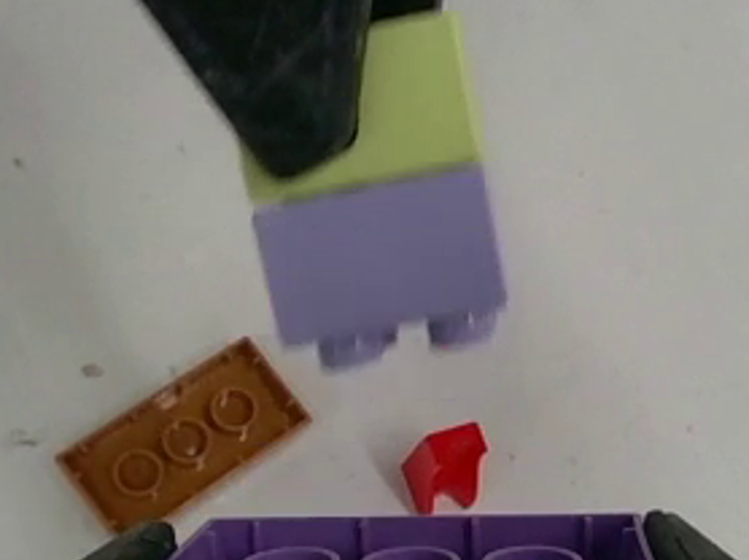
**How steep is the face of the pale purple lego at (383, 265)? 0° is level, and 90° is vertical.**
37 degrees

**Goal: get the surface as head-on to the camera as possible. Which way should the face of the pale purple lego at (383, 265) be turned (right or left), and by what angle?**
turn it right by 3 degrees

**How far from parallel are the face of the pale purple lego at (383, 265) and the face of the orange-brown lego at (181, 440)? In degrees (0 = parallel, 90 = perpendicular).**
38 degrees

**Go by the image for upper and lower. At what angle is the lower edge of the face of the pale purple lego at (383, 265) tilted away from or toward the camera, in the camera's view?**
away from the camera by 6 degrees

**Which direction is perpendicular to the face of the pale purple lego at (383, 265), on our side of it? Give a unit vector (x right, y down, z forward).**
(-0.07, 0.13, -0.99)

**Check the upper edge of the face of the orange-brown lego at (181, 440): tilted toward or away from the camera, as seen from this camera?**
away from the camera

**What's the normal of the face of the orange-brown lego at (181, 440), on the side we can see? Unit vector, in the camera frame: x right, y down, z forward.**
(0.19, -0.46, -0.87)

